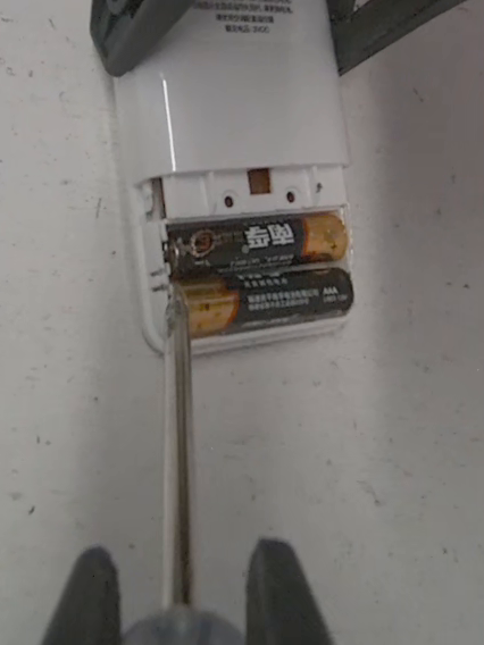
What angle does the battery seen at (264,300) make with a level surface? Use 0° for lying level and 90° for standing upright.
1 degree

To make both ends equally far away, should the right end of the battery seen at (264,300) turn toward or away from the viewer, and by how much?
turn it toward the viewer by 29 degrees

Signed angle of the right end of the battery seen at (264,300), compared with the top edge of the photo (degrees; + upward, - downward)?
9

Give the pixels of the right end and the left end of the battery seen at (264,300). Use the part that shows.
(352,286) and (179,313)

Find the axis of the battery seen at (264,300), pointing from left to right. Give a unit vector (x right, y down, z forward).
x=0.88, y=-0.15, z=0.46

